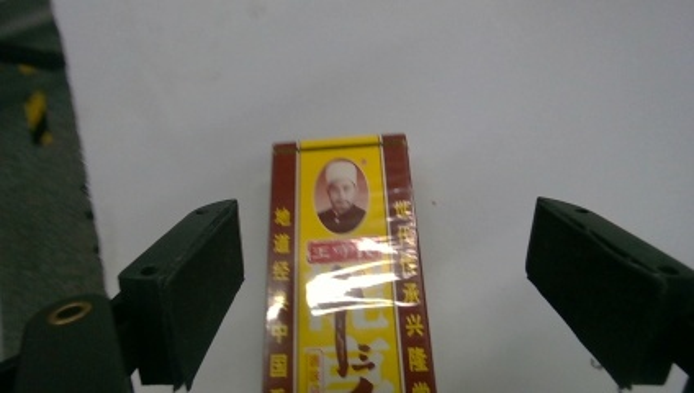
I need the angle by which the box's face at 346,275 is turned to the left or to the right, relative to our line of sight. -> 4 deg to the left
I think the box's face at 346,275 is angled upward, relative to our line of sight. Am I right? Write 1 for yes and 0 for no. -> 1
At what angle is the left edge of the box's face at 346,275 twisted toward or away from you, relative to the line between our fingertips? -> 4 deg away from me
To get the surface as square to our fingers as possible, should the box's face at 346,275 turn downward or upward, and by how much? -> turn it 41 deg downward
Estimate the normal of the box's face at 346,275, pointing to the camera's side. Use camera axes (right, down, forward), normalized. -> x=-0.06, y=-0.40, z=-0.92
